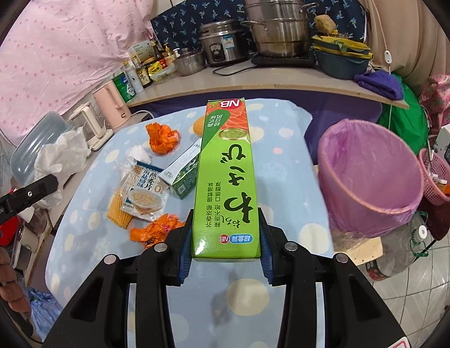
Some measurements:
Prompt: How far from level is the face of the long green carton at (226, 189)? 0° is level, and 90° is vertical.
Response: 12°

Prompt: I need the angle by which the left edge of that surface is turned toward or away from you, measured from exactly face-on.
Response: 4° away from me

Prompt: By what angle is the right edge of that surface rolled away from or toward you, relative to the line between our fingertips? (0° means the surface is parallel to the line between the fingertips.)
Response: 4° toward me

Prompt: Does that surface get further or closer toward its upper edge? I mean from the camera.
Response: Further

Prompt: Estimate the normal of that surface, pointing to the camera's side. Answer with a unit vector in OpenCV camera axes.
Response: (-0.08, -0.55, -0.83)

